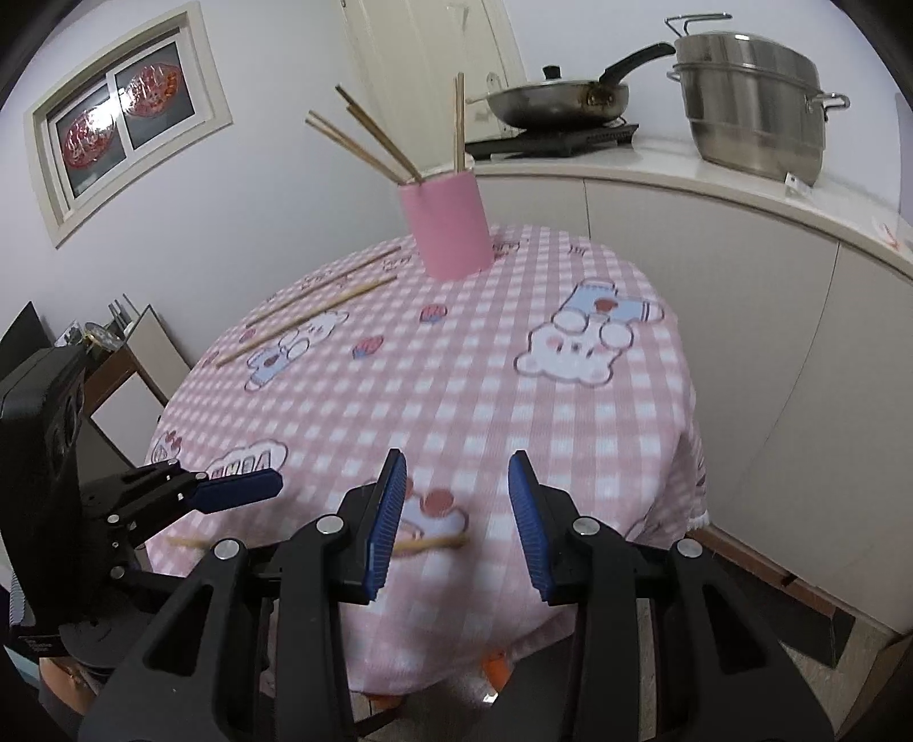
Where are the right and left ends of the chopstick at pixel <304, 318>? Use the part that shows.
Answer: <395, 275> and <216, 366>
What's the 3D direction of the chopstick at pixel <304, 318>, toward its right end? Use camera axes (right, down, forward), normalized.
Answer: x=0.90, y=-0.42, z=0.14
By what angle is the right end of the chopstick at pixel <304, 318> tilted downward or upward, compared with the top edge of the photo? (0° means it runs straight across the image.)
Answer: 27° up.
